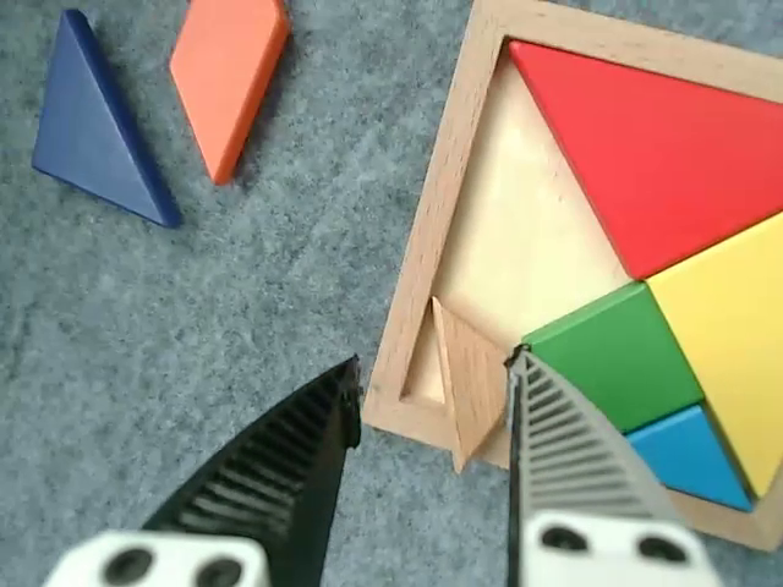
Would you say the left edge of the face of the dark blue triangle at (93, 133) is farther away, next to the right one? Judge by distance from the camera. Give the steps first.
Normal (right, down, forward): [-0.17, 0.19, -0.97]
Result: Yes
